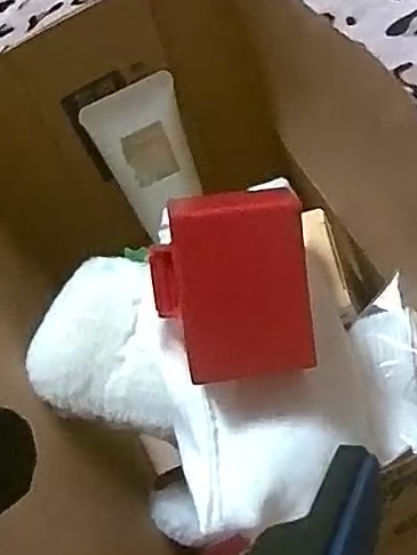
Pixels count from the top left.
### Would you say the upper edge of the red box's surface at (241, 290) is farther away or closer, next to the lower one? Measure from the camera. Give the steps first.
Normal (right, down, forward): (-0.12, 0.19, -0.97)
Result: Closer

